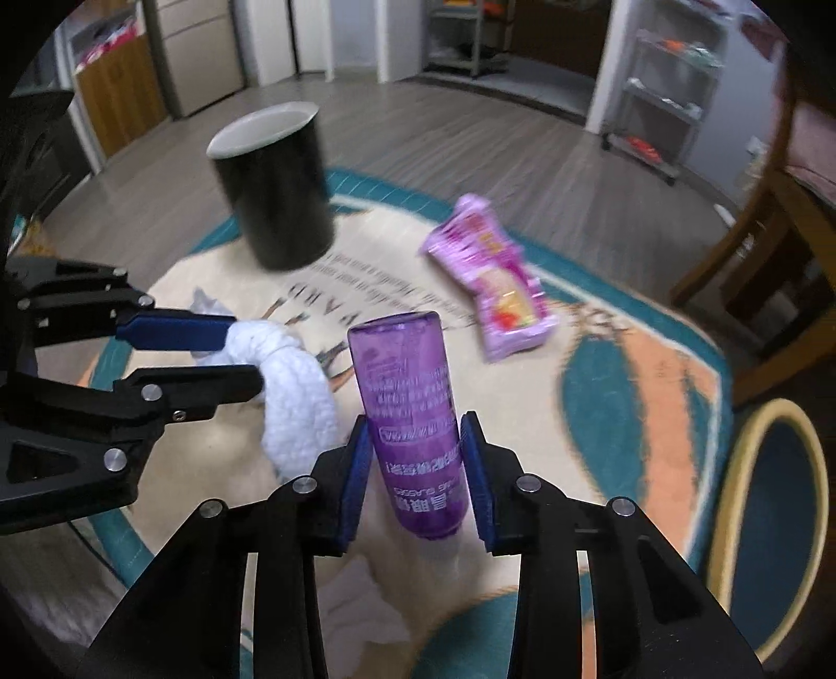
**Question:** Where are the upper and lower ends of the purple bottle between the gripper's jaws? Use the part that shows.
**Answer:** (393, 315) and (435, 539)

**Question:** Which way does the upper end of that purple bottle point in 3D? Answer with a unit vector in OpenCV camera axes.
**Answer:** (-0.16, -0.98, -0.12)

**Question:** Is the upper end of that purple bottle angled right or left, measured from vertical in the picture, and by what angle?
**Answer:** 11 degrees left

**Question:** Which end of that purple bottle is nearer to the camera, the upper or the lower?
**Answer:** upper

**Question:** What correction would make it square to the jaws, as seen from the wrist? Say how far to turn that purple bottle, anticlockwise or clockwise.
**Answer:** turn it 10 degrees clockwise

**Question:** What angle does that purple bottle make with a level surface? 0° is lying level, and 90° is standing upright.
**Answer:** 38 degrees

